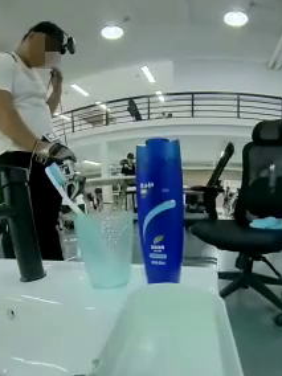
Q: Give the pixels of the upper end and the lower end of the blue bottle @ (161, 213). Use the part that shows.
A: (160, 138) and (163, 283)
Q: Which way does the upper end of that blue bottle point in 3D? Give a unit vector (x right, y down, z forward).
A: [-0.03, -1.00, 0.04]
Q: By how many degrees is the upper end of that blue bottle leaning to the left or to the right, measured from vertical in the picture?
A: 1 deg left
